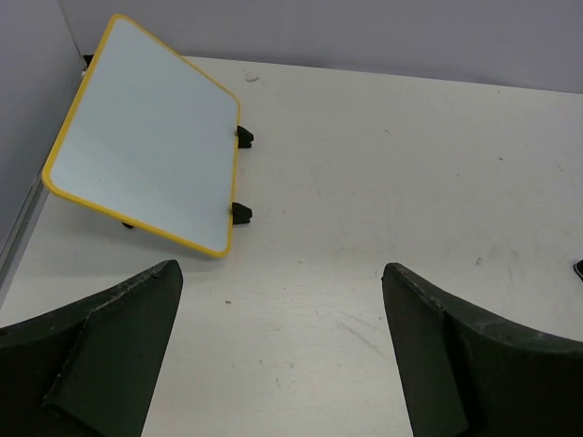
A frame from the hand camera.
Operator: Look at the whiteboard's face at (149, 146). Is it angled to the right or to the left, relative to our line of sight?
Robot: To the right
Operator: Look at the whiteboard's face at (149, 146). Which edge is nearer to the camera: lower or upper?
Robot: The lower edge
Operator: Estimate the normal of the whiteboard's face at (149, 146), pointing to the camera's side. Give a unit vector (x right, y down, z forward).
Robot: [0.73, -0.40, -0.55]
